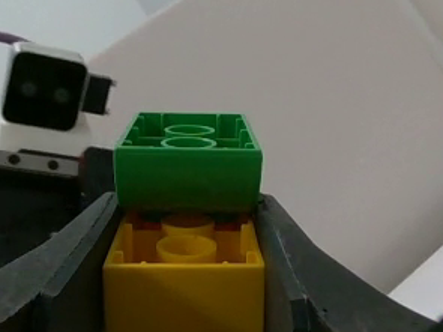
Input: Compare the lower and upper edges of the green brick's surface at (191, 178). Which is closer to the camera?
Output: upper
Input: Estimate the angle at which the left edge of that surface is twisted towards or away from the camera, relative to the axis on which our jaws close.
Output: 1 degree towards
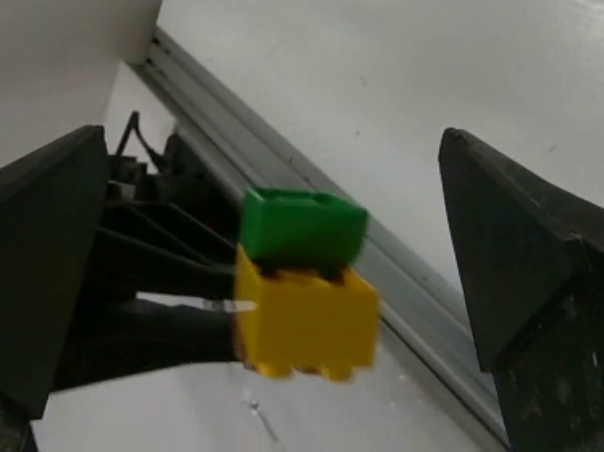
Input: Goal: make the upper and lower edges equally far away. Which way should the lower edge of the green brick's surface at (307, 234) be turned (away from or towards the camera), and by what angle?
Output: turn it 24 degrees towards the camera
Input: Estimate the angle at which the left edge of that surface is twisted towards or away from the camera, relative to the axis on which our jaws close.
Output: 7 degrees towards
